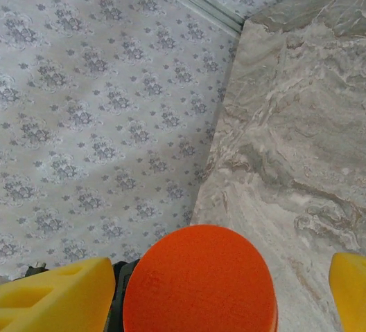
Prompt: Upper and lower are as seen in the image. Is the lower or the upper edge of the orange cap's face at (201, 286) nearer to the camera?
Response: lower

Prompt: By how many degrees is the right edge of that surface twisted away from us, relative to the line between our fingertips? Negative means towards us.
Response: -3

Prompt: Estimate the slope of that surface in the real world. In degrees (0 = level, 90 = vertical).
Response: 50°

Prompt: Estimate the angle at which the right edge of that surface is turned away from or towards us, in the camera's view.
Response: 8° towards

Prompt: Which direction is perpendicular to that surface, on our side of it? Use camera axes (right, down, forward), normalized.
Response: x=-0.18, y=-0.59, z=-0.79

